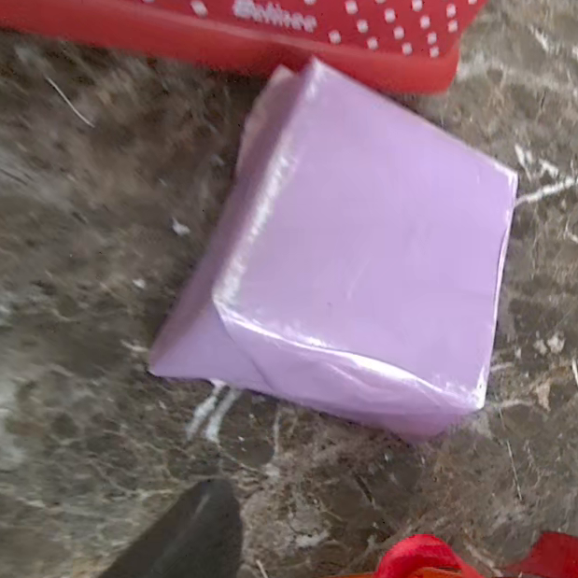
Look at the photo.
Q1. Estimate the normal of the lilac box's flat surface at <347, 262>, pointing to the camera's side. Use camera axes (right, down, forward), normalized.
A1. x=0.33, y=-0.28, z=-0.90

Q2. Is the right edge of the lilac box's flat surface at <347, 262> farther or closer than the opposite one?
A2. farther

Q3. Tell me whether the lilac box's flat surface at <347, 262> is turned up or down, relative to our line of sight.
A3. up

